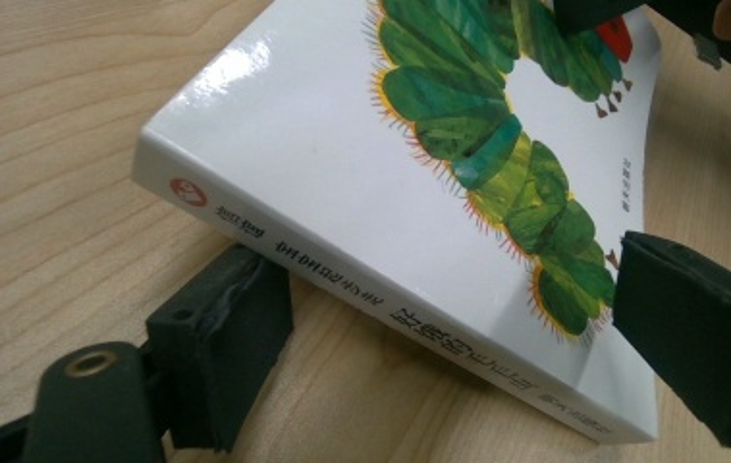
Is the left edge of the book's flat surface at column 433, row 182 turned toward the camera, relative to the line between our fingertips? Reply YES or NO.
YES
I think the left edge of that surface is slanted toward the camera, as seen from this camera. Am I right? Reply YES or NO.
YES
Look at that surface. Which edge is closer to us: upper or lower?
the lower edge
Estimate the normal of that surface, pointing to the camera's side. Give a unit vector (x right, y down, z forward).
(0.40, -0.33, -0.85)
